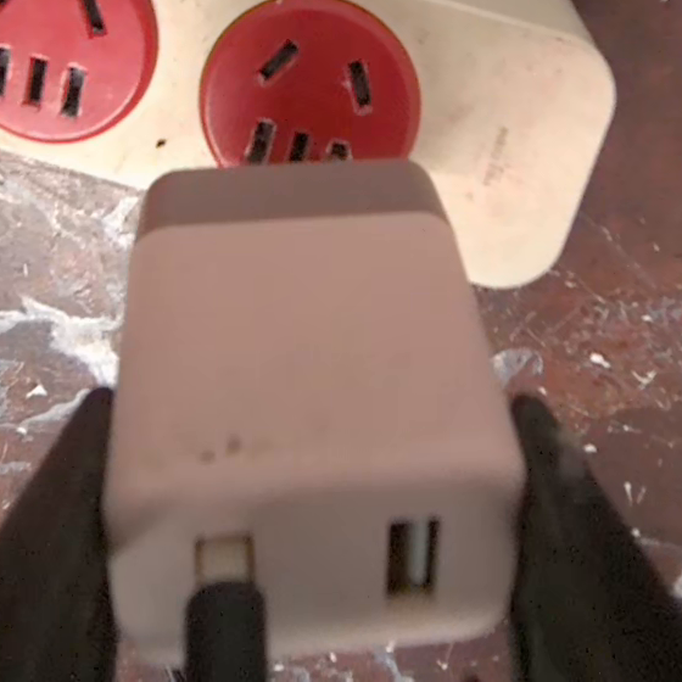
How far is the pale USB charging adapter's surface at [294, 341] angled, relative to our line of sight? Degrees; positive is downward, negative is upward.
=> -41
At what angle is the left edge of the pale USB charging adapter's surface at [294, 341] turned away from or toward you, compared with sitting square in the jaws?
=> 1 degree away
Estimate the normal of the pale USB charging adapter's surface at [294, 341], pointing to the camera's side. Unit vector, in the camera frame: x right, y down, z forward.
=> (0.02, -0.65, -0.76)
